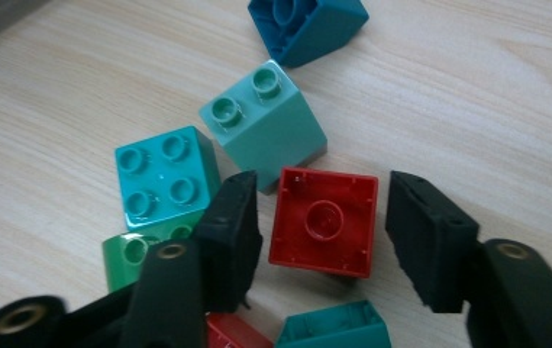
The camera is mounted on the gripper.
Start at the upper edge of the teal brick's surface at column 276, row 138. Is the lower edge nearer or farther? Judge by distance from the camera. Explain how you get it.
Normal (right, down, forward): [0.30, 0.47, -0.83]
Result: Farther.
